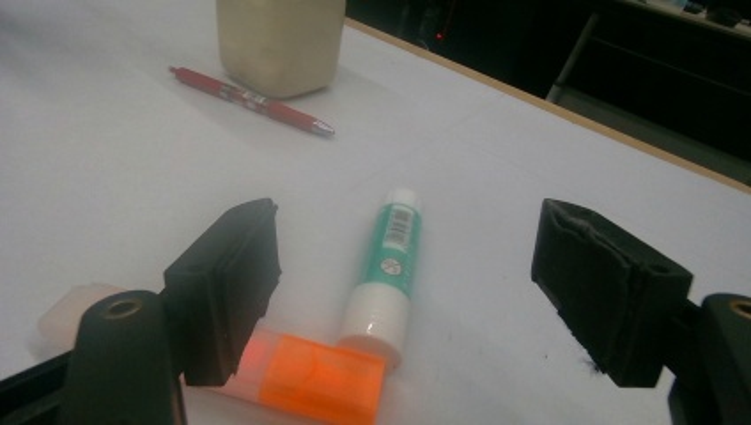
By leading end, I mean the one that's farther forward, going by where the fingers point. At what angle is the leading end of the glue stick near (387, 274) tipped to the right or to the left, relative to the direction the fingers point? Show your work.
Ends: upper (407, 189); lower (366, 363)
Axis, lower to upper (right, down, forward): [0.20, -0.61, 0.77]
Fingers: [-0.01, -0.31, 0.95]
Result: To the right by 12 degrees
